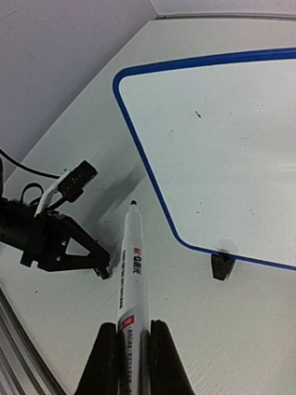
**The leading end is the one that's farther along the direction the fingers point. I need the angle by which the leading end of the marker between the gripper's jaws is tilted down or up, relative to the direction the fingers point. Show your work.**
Ends: upper (x=132, y=201); lower (x=134, y=394)
Axis, lower to upper (right, down, forward): (-0.05, -0.46, 0.89)
Fingers: (-0.04, -0.51, 0.86)
Result: 4° down.

